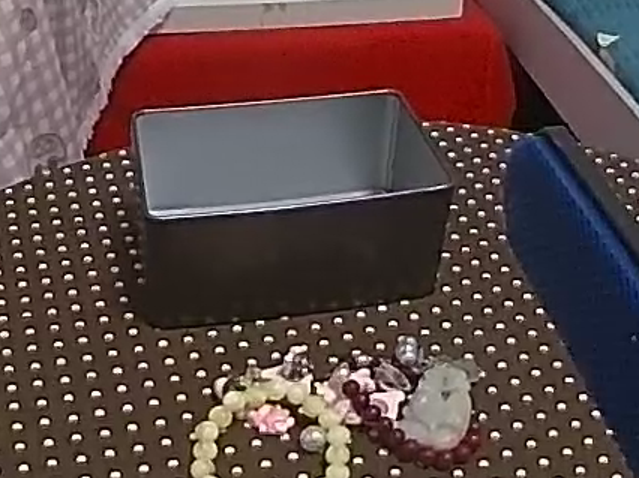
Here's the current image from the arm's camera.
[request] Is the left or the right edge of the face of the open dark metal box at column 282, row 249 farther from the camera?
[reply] the right edge
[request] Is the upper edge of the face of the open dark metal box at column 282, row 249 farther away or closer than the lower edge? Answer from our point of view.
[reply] closer
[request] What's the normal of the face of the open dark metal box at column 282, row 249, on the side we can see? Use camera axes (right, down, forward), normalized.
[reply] [0.23, 0.62, -0.75]
